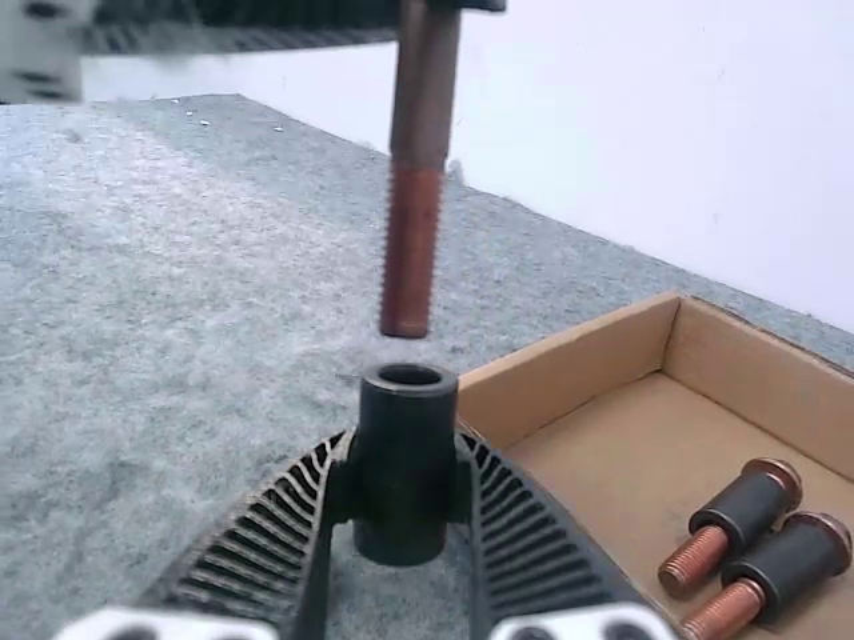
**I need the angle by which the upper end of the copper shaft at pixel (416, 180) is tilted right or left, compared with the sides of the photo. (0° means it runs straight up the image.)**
5° right

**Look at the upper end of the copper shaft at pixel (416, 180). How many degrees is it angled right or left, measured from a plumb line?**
4° left

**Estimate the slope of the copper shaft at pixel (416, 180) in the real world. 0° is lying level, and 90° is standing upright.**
66°

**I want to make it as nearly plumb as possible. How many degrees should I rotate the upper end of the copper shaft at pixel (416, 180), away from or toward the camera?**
turn it 24° toward the camera

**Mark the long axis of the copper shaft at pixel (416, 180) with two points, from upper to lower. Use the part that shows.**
(433, 1) and (402, 337)

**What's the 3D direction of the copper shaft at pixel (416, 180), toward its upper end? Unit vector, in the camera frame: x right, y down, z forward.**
x=0.10, y=-0.99, z=-0.09

